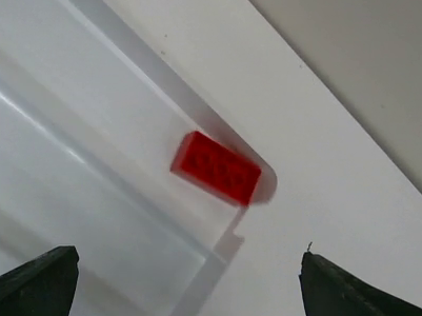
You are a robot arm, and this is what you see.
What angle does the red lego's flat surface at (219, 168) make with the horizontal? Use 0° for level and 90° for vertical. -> 6 degrees
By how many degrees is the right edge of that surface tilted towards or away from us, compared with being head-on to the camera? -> away by 25 degrees
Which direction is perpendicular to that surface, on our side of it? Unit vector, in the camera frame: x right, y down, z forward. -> x=0.40, y=-0.01, z=-0.91
